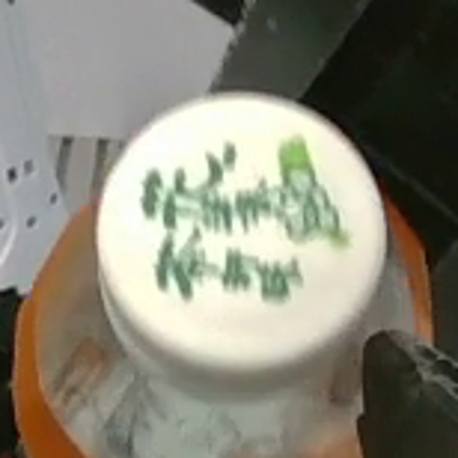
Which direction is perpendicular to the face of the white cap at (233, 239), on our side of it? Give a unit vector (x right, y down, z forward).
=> (0.08, -0.41, -0.91)
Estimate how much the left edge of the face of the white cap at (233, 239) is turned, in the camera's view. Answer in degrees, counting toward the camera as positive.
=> 5
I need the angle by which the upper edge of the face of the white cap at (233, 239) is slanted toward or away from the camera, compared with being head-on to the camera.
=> 24° away
